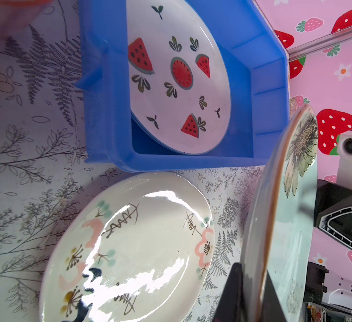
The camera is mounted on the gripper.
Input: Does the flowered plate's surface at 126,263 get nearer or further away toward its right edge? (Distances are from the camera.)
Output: further away
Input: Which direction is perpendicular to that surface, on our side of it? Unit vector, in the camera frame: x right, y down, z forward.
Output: (0.69, -0.06, -0.73)
